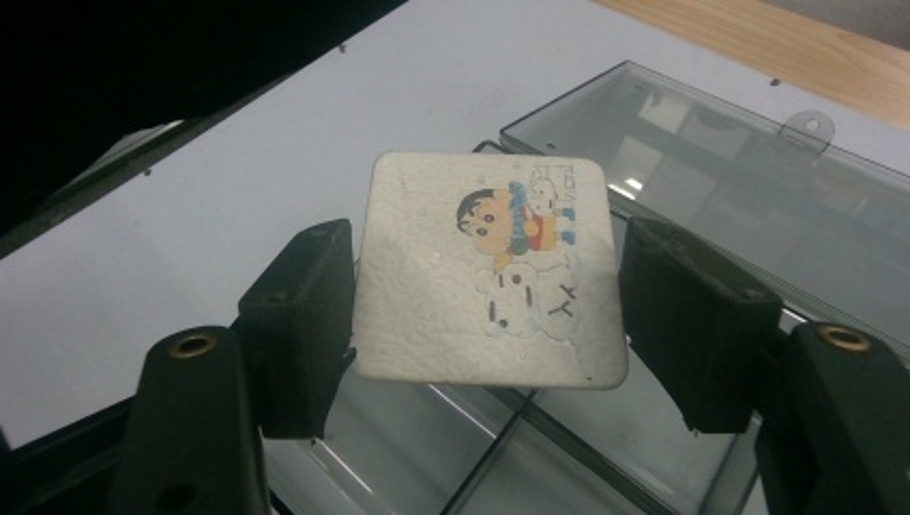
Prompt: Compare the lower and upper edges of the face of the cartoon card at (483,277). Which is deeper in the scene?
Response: Upper.

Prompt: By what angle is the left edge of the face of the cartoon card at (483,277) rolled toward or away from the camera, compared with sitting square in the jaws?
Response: Away by 1 degree.

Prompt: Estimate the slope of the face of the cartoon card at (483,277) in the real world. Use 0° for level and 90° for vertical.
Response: 9 degrees.

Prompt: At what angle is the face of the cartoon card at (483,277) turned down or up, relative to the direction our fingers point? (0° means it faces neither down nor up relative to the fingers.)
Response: Up by 42 degrees.

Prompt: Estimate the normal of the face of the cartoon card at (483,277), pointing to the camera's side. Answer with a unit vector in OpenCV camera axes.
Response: x=-0.01, y=-0.41, z=-0.91

